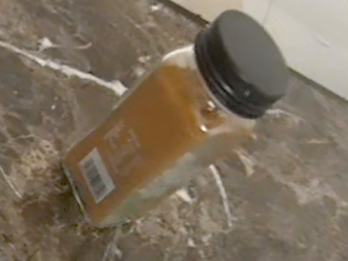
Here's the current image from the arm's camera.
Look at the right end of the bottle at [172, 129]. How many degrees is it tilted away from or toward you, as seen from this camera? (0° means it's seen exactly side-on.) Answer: 29 degrees toward me
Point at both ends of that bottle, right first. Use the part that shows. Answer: [274, 40] and [80, 209]
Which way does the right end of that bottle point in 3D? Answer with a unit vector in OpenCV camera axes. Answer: [0.69, -0.55, -0.47]
